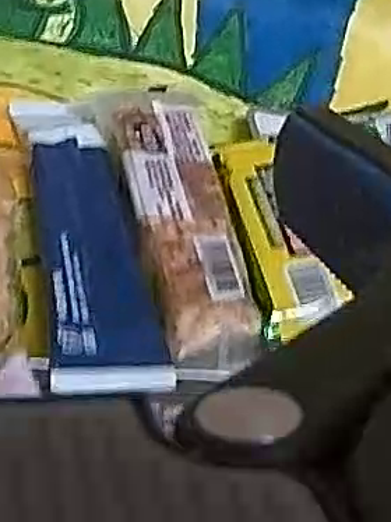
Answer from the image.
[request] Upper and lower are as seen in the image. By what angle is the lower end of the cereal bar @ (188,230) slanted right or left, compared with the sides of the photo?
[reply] right by 14 degrees
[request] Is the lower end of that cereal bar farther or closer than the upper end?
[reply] closer
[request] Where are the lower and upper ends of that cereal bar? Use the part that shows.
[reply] (223,373) and (151,87)
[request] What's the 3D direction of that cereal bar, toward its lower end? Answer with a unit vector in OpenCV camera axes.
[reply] [0.22, 0.83, -0.51]
